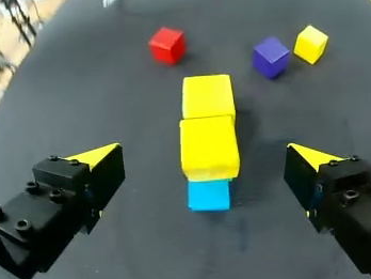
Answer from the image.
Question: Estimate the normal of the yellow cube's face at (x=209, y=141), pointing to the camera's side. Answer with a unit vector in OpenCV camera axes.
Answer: x=-0.15, y=-0.38, z=-0.91

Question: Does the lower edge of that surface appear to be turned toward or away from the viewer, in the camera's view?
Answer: toward

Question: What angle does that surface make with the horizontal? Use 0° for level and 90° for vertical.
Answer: 1°

